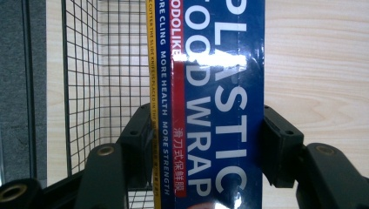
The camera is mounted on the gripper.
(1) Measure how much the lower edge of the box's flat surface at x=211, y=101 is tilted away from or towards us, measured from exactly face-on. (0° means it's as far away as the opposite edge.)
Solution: Away by 2 degrees.
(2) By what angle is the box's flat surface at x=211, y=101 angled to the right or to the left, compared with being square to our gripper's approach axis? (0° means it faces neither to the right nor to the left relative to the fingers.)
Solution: Right by 8 degrees.
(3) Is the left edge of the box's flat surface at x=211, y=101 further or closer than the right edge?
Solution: Closer.
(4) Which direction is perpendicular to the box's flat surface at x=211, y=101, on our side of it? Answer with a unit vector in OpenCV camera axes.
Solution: (0.13, 0.05, -0.99)
